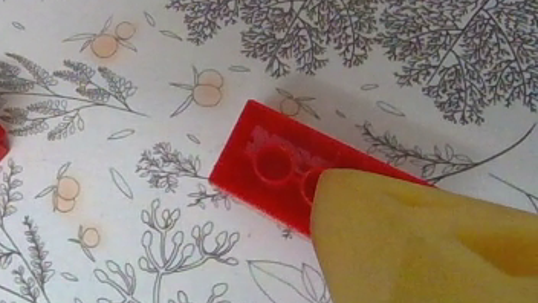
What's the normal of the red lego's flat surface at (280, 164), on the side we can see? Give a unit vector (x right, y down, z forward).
x=-0.06, y=-0.14, z=-0.99
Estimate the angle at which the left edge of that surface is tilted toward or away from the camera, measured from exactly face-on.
away by 2 degrees
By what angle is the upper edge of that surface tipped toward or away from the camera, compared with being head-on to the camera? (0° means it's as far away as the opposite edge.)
away by 7 degrees
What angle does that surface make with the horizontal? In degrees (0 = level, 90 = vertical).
3 degrees
